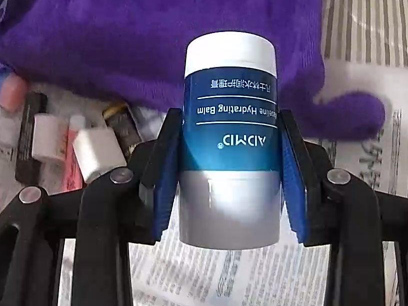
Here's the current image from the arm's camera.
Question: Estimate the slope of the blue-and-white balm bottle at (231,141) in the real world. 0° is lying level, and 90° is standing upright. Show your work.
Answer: Ends: upper (234,32); lower (227,249)
Axis, lower to upper (right, down, forward): x=0.06, y=-0.99, z=0.12
Up: x=-0.21, y=-0.18, z=-0.96
Result: 3 deg

